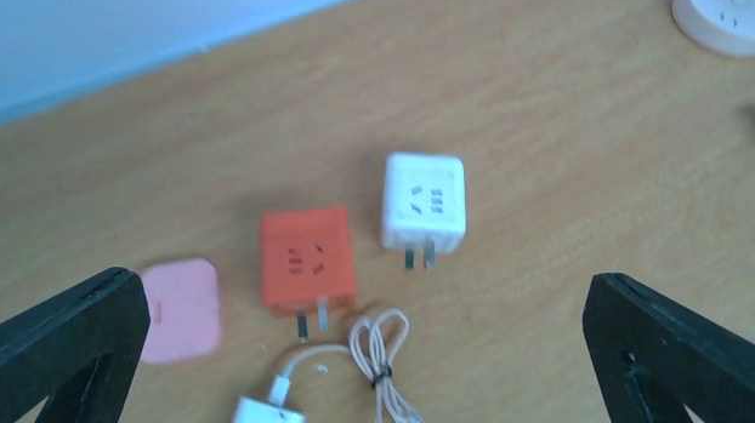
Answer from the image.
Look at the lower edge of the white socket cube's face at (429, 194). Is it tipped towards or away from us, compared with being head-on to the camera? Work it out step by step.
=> Normal (right, down, forward): [0.05, -0.34, -0.94]
Result: Towards
